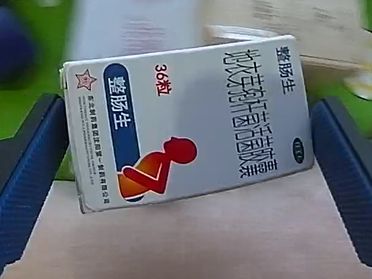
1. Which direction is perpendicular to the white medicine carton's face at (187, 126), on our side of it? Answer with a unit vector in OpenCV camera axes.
[0.22, 0.08, -0.97]
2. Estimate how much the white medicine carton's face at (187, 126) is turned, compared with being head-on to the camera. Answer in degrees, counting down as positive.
3
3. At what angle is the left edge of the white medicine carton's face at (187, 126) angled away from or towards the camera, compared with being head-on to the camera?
13° towards the camera
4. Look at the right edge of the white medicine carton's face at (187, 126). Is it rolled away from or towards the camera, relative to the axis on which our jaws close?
away from the camera
